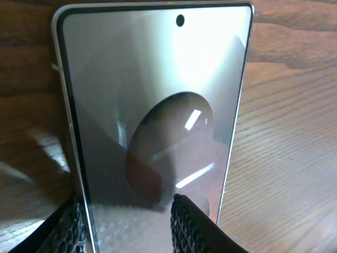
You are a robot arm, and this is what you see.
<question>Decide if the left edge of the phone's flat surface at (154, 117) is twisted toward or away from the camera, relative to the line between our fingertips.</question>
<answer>Toward the camera.</answer>
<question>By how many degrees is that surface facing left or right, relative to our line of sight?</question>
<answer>34° right.</answer>
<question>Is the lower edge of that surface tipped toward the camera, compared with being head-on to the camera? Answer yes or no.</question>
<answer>No.</answer>
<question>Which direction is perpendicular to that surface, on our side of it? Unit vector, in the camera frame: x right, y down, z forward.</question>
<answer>[0.58, 0.35, -0.74]</answer>
